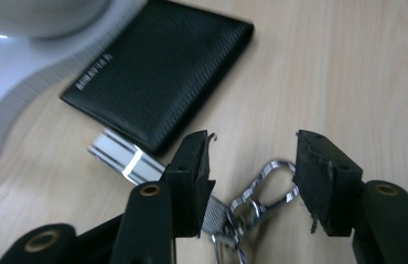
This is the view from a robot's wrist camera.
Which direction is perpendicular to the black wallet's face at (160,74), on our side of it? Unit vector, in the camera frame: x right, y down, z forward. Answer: (-0.28, -0.44, -0.85)
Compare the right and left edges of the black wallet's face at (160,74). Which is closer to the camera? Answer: The right edge.
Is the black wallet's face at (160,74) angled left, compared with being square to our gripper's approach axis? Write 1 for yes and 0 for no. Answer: 1
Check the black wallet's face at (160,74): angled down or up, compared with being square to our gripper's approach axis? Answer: Up.
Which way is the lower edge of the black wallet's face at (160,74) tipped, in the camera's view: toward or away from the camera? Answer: Toward the camera.
